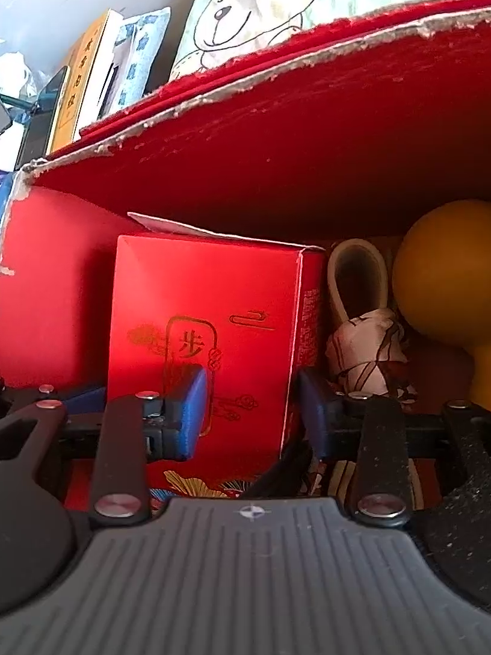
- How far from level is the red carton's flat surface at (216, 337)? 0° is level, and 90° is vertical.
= 22°
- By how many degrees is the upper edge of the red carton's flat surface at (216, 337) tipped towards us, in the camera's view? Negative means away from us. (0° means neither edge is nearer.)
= 4
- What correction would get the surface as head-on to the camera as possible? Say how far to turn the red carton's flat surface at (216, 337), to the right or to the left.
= turn it 23° to the right
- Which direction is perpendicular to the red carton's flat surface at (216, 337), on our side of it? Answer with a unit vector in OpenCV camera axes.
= x=-0.33, y=0.04, z=-0.94
